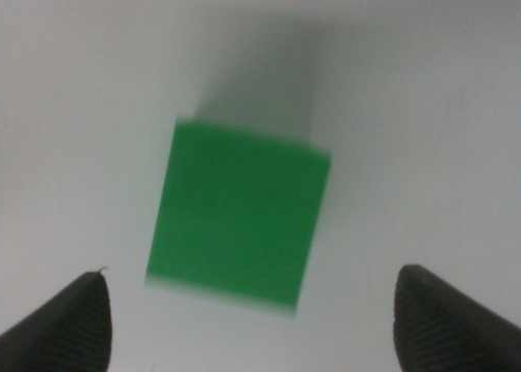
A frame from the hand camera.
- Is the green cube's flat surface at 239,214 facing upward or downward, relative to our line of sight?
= Downward
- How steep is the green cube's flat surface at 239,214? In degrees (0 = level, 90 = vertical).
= 1 degree
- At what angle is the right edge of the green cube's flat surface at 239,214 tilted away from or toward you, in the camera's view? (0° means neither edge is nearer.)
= 2 degrees away from me
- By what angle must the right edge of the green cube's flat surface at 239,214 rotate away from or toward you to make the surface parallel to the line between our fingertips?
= Turn it 1 degree toward me
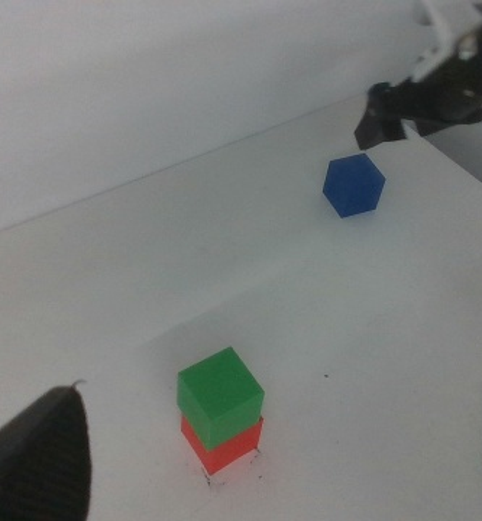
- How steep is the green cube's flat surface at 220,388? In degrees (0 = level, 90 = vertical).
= 2 degrees
